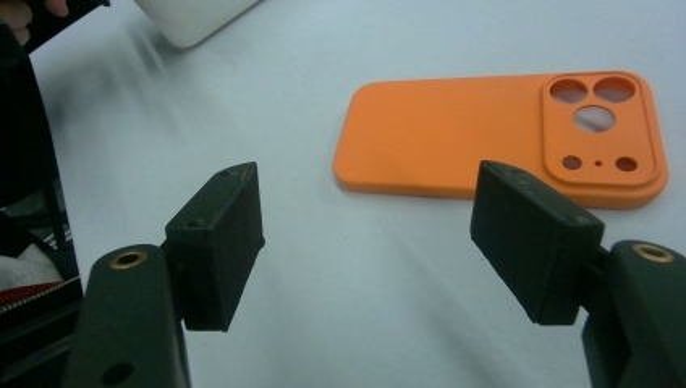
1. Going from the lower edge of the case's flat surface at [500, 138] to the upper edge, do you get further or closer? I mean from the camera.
further
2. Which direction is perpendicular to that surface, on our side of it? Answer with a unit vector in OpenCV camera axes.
(-0.30, -0.50, -0.81)
